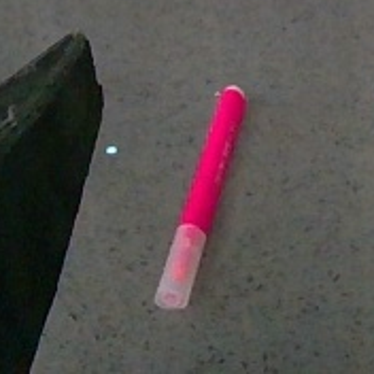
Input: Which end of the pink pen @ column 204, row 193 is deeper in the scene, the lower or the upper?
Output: The upper end.
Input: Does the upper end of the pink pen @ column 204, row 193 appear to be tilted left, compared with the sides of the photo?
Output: No.
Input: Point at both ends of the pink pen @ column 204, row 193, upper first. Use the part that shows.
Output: column 237, row 86 and column 169, row 309
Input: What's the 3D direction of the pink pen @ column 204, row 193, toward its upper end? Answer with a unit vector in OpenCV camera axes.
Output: [0.24, -0.76, 0.61]
